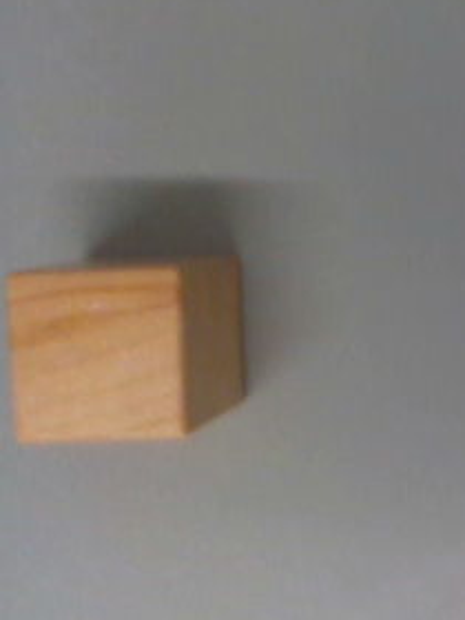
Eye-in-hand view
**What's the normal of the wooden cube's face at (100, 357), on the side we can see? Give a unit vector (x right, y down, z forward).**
[-0.35, 0.10, -0.93]

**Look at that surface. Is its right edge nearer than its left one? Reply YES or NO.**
YES

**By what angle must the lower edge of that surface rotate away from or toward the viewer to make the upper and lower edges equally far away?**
Turn it 8° toward the viewer

